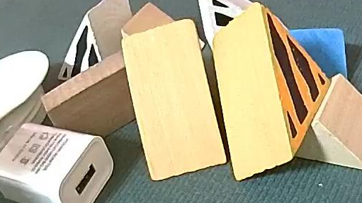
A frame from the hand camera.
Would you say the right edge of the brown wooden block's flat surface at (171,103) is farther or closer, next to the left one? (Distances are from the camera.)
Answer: Closer
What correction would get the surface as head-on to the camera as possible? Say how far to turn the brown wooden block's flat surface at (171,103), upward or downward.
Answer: Turn it 8 deg downward
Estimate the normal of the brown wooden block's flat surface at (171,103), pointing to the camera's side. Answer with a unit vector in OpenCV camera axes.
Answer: x=-0.16, y=-0.15, z=-0.98
